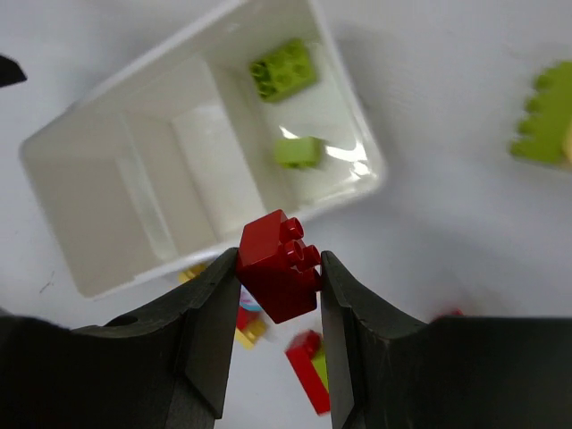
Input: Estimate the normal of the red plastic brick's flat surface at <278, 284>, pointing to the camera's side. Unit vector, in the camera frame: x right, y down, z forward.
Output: x=0.05, y=0.59, z=-0.80
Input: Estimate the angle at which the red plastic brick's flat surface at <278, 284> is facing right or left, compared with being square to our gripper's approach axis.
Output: 4 degrees right
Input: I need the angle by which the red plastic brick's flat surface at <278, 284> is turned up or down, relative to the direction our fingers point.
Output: 14 degrees up
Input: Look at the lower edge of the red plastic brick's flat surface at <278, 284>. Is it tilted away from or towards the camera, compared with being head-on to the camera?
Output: away
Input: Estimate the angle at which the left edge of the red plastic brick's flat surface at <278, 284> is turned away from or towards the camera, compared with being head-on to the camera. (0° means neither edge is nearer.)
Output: 3 degrees towards
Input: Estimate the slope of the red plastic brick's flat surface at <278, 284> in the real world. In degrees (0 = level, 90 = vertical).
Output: 35 degrees
